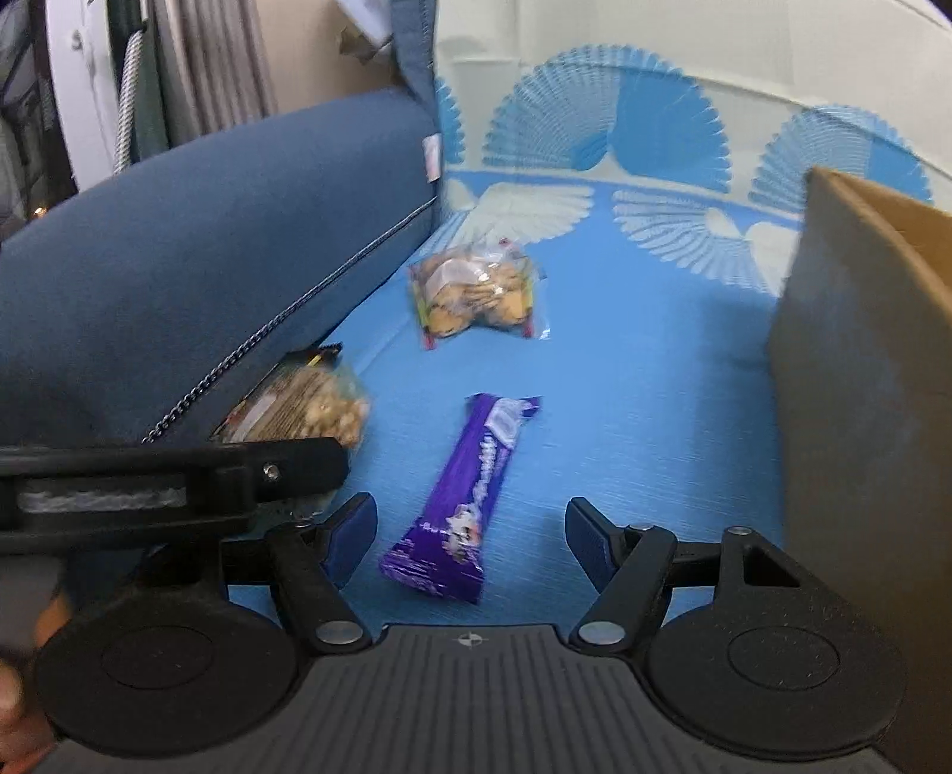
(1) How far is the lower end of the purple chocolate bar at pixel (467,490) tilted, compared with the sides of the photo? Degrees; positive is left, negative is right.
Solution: 20
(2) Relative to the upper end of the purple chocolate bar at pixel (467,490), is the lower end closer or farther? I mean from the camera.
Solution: closer
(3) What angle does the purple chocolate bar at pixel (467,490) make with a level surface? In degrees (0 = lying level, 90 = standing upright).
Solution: 2 degrees
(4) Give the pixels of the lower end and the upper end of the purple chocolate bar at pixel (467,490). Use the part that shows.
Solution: (429,595) and (504,384)
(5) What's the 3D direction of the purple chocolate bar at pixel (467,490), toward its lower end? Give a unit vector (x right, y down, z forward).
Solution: [-0.26, 0.62, -0.74]
